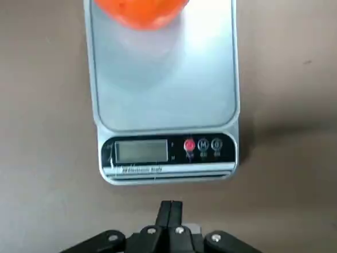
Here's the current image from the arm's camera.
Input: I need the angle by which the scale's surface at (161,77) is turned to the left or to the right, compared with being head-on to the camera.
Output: 2° left
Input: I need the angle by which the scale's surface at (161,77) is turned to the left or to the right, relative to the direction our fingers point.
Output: 5° right
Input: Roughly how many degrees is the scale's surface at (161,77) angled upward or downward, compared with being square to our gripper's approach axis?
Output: 3° up
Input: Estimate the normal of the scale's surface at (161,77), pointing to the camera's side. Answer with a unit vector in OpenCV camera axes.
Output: (0.00, 0.01, -1.00)
